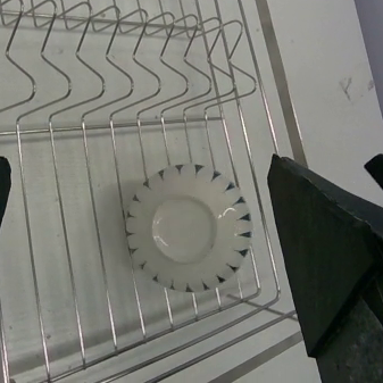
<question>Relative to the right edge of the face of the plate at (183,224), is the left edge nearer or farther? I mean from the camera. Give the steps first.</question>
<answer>Normal (right, down, forward): x=-0.15, y=-0.19, z=-0.97
Result: farther</answer>
